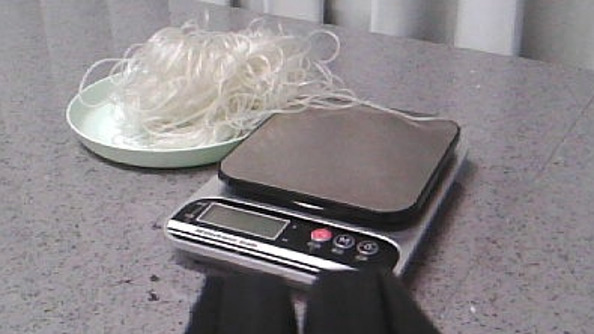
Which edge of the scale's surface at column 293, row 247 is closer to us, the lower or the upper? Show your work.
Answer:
Normal (right, down, forward): x=-0.03, y=-0.81, z=-0.58
Result: lower
